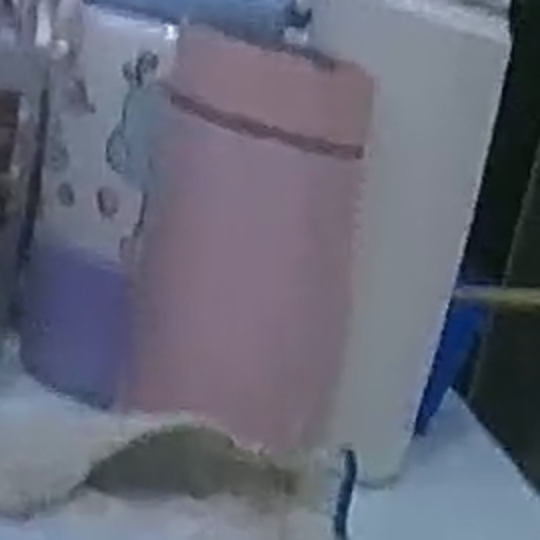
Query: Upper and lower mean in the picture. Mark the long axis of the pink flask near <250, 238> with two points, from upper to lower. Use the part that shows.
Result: <270, 40> and <222, 438>
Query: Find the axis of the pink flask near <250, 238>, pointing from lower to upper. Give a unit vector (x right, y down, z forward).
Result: (0.19, -0.95, -0.26)
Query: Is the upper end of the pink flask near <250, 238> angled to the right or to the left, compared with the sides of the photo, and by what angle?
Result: to the right by 7°
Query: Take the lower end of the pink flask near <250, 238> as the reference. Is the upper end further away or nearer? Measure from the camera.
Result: nearer
